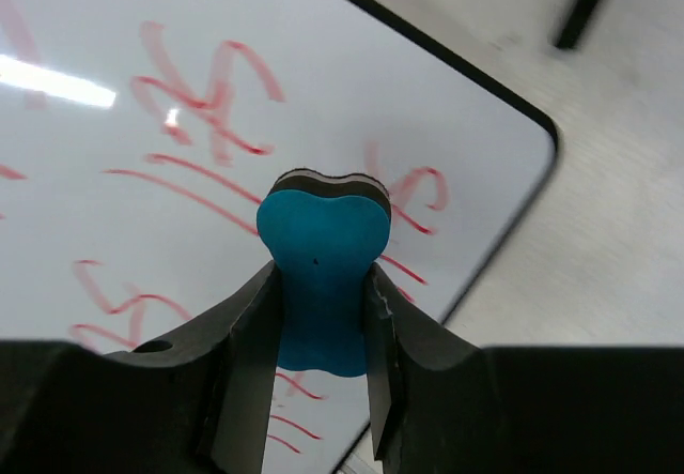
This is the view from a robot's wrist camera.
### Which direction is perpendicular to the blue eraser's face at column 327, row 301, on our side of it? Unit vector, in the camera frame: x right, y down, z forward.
(-0.04, 0.54, -0.84)

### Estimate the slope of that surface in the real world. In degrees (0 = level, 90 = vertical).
29 degrees.

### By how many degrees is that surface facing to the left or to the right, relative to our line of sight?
5 degrees left.

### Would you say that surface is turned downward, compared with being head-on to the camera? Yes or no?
Yes.

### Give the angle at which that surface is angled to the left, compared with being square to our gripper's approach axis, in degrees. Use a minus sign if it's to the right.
2

